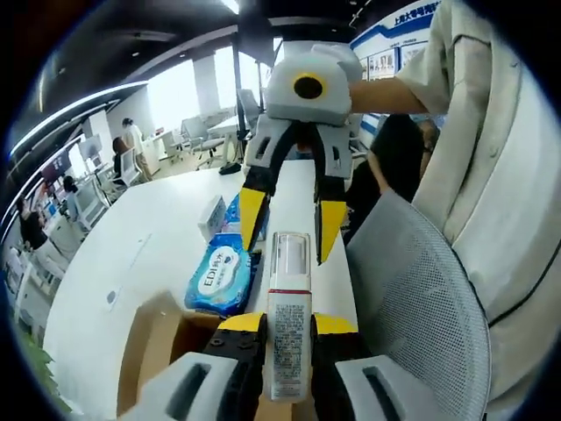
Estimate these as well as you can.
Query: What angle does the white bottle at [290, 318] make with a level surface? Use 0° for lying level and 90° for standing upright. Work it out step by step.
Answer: Ends: upper [292, 232]; lower [287, 402]
Axis, lower to upper (right, down, forward): x=0.05, y=-0.82, z=0.56
Up: x=-0.09, y=-0.79, z=-0.60
Result: 18 deg
